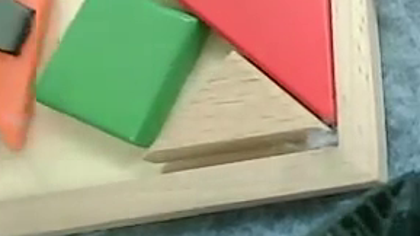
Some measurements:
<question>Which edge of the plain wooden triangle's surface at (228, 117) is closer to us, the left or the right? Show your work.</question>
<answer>Normal (right, down, forward): (-0.53, -0.23, -0.82)
Result: right</answer>
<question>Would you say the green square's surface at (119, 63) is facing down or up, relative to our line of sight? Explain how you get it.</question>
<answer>Normal (right, down, forward): (-0.52, -0.22, -0.82)
Result: up</answer>
